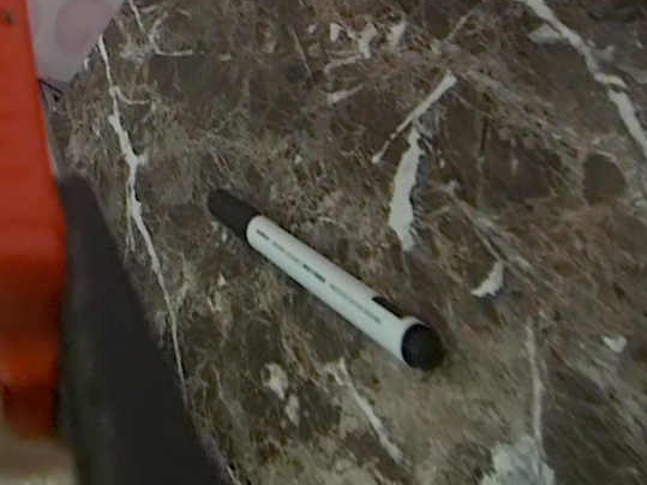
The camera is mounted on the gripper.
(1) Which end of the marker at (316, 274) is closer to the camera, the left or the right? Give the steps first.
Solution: Ends: right (441, 366); left (209, 195)
Axis, left to right (right, down, forward): x=0.60, y=0.33, z=-0.73
Result: right
